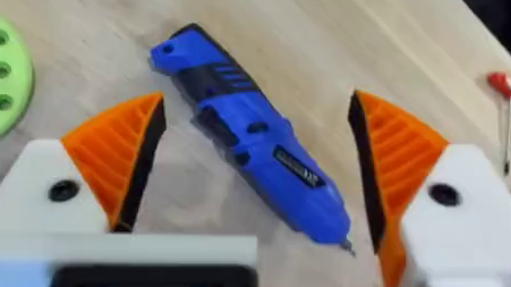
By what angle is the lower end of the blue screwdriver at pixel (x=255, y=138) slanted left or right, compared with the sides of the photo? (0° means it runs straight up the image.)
38° right
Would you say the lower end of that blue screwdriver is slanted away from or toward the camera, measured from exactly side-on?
away from the camera
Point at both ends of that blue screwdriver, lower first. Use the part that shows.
(x=344, y=254) and (x=173, y=32)
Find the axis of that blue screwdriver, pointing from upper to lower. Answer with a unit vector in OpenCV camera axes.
(0.59, 0.76, 0.26)
